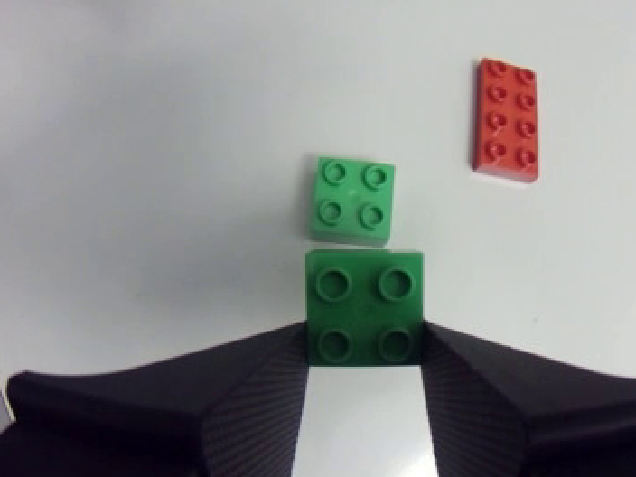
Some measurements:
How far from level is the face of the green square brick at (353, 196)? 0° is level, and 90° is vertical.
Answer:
5 degrees
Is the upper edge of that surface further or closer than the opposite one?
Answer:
Further
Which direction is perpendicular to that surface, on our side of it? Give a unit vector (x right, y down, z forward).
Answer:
(-0.04, -0.11, -0.99)
